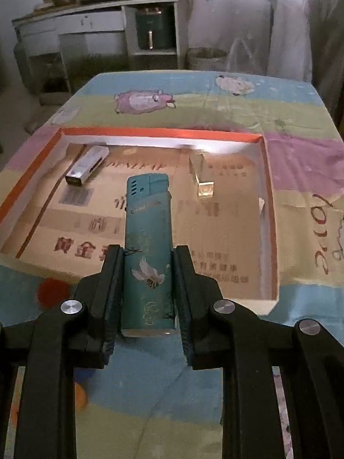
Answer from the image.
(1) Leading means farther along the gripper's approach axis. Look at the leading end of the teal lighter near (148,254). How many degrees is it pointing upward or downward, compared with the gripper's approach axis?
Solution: Upward by 32°
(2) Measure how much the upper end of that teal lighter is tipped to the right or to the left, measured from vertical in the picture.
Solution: 0°
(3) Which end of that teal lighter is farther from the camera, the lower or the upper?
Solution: The upper end
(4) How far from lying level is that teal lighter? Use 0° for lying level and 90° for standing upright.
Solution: 5°
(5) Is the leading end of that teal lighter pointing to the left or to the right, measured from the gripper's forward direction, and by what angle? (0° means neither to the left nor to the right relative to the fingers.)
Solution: To the left by 1°
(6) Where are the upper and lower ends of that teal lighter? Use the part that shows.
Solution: (147,172) and (148,335)
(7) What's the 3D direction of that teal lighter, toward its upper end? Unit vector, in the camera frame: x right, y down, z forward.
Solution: [-0.06, -0.84, 0.54]
